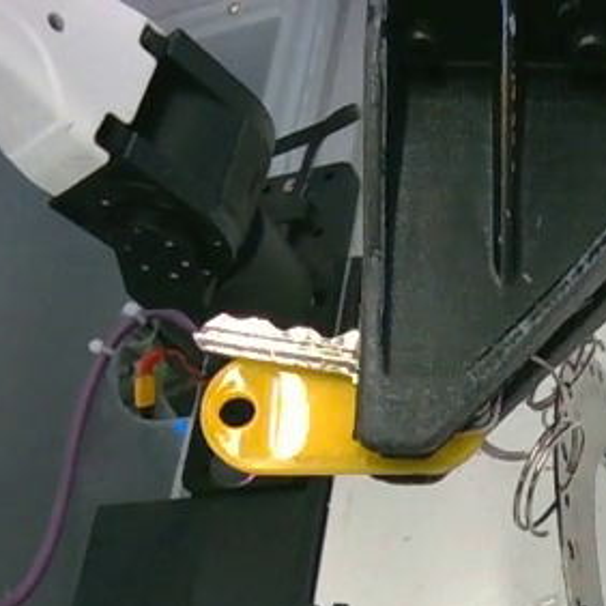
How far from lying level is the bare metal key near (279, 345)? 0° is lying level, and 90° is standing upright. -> 27 degrees
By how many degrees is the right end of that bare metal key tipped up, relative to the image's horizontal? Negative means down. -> -10
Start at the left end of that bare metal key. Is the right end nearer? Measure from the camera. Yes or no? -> yes
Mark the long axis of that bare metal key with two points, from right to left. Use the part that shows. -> (359, 359) and (197, 330)
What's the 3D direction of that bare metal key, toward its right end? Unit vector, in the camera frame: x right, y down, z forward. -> (0.97, 0.16, -0.15)
